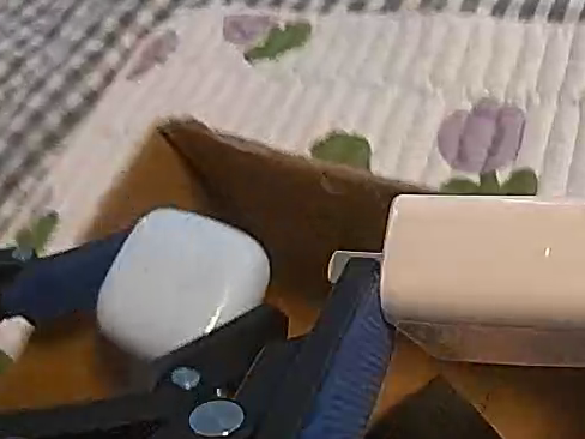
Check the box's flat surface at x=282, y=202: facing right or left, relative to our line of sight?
left

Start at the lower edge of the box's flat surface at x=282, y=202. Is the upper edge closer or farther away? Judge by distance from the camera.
closer

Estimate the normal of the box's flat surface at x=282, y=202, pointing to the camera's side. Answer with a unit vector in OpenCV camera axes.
(-0.46, 0.81, -0.38)

